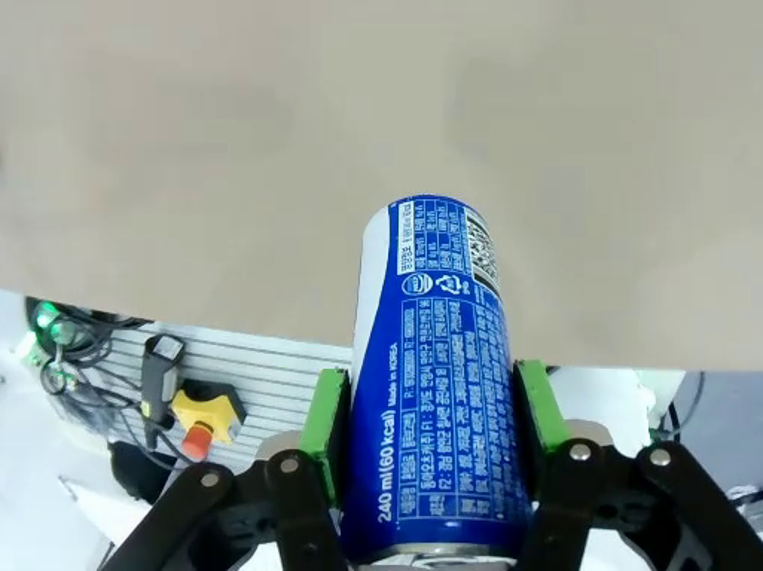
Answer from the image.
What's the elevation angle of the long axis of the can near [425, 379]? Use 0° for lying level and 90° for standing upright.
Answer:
83°
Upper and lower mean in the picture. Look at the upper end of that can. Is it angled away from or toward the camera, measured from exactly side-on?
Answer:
away
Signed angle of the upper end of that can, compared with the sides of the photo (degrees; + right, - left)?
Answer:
-1
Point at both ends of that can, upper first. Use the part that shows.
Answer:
[422, 195] and [427, 564]
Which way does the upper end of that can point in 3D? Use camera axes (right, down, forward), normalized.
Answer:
x=0.05, y=-0.64, z=0.76
